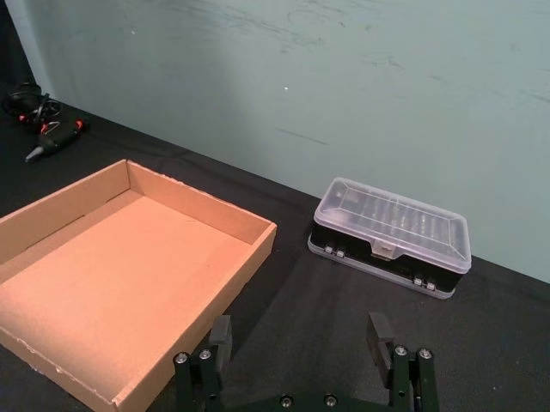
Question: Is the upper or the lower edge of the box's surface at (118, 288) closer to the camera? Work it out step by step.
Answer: Normal (right, down, forward): [0.14, -0.80, -0.59]
Result: The lower edge.

